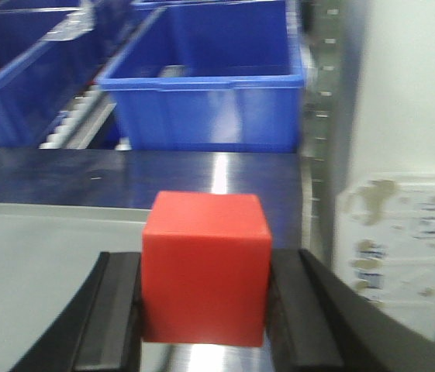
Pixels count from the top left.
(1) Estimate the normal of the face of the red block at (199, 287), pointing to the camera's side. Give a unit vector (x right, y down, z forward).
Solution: (0.07, 0.32, -0.94)
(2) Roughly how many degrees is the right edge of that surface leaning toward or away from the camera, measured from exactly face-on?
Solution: 2 degrees away from the camera
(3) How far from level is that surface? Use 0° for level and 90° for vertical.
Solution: 77 degrees
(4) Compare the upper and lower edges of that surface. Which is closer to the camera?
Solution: the upper edge
